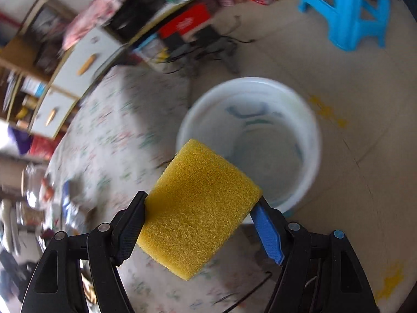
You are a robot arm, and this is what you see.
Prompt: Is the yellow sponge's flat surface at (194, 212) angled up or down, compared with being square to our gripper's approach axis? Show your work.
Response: Normal (right, down, forward): x=-0.03, y=-0.24, z=-0.97
Fingers: x=-0.06, y=-0.30, z=0.95
Result: up

